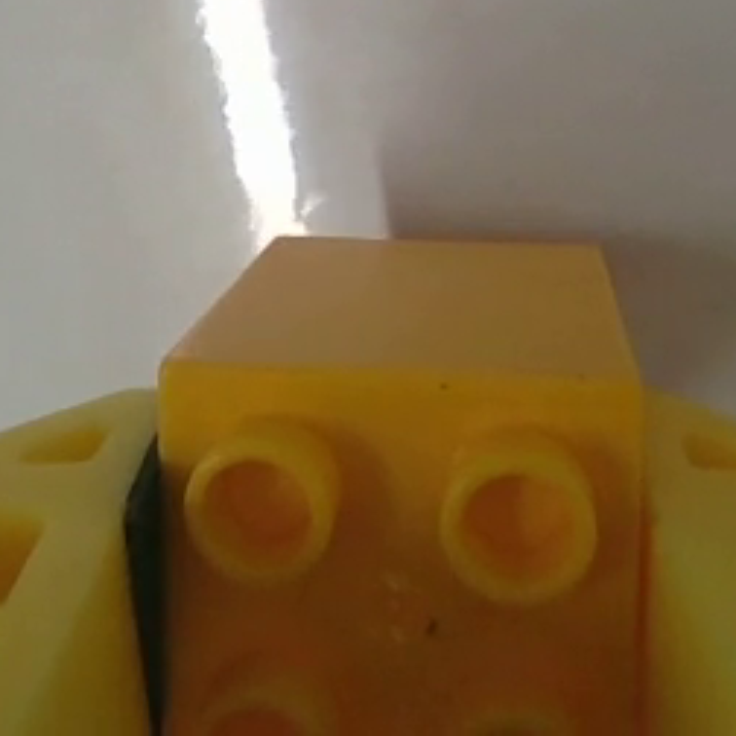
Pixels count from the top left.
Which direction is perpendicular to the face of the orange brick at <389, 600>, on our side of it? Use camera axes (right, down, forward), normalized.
x=-0.11, y=0.26, z=-0.96
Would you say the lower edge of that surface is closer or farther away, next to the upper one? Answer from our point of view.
Farther away
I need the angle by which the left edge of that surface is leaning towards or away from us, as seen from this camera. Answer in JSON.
{"direction": "away", "degrees": 6}
